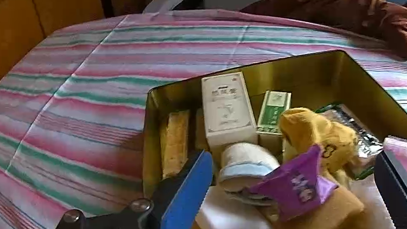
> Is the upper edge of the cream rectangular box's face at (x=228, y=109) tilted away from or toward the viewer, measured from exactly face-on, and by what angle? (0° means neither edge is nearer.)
46 degrees away.
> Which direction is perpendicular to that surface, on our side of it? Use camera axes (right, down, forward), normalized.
x=-0.18, y=-0.70, z=-0.69
